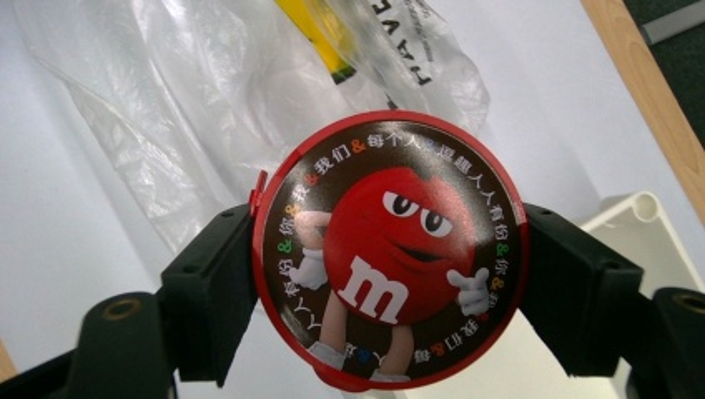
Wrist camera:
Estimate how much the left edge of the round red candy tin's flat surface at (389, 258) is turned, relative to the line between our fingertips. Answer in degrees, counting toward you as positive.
0
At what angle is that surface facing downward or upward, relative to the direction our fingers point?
Upward by 15 degrees
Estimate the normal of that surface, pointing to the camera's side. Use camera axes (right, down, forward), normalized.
x=0.01, y=0.05, z=-1.00
